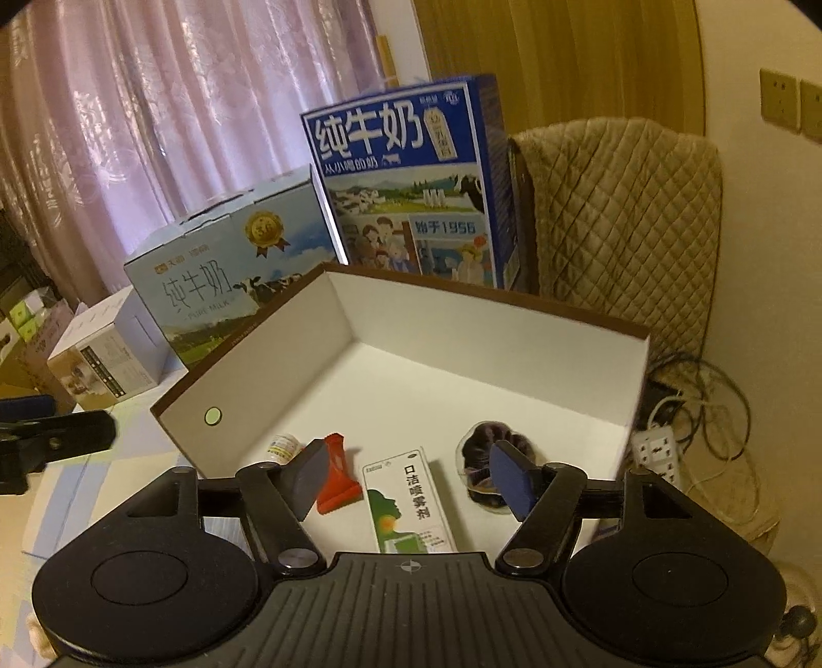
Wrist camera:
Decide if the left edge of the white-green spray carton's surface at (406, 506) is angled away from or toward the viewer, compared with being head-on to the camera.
away

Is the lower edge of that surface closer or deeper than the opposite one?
closer

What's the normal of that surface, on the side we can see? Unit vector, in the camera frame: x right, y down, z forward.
x=-0.23, y=-0.77, z=-0.60

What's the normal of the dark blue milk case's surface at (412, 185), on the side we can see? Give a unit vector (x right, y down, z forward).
x=-0.42, y=0.63, z=-0.65

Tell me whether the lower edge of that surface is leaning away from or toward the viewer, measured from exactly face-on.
away

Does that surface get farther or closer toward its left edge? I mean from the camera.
farther

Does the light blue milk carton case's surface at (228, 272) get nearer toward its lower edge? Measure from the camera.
no

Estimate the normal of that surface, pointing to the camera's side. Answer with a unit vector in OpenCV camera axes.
x=0.23, y=0.57, z=-0.79

